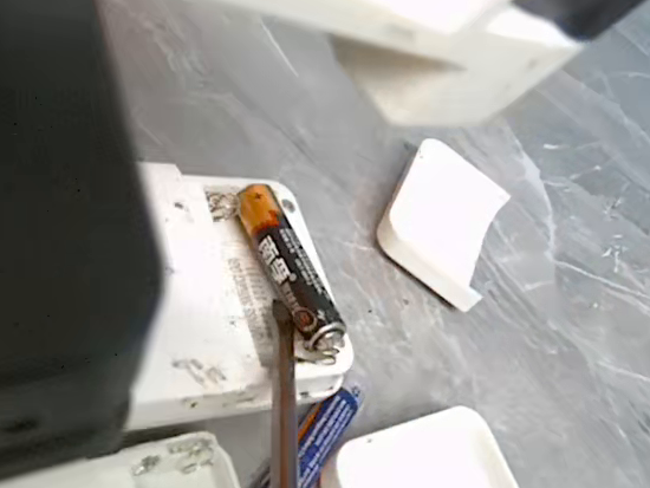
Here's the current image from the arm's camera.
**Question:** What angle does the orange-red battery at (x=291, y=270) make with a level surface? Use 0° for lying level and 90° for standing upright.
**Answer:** 4 degrees

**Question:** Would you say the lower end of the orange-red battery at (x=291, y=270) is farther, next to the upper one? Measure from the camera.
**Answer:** no

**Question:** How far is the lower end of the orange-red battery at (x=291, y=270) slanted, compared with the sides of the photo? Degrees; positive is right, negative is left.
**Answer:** 28

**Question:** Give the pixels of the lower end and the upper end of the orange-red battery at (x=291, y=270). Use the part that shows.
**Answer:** (x=335, y=354) and (x=246, y=187)

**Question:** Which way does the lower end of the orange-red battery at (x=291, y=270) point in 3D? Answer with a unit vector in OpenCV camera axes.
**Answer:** [0.47, 0.79, -0.39]

